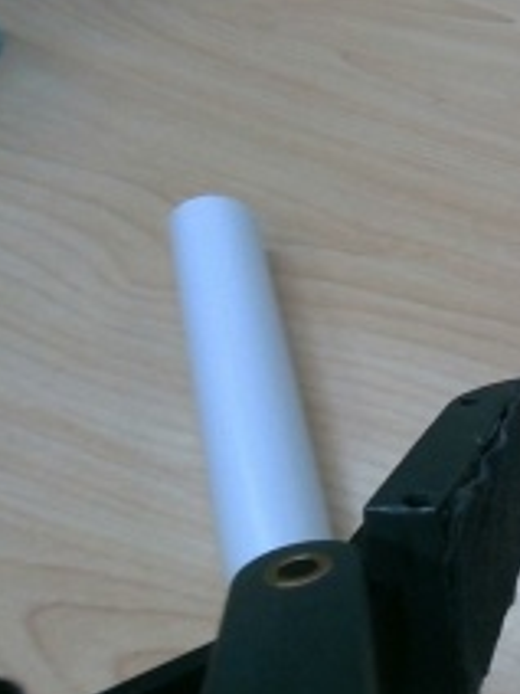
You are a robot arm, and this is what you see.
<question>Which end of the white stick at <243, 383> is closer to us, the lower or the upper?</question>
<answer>lower</answer>
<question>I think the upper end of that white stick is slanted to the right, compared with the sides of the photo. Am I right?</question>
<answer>no</answer>
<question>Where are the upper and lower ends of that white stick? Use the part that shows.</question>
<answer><202, 197> and <282, 561></answer>
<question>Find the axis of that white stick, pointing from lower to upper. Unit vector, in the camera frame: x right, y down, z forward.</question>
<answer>(-0.15, -0.77, 0.62)</answer>
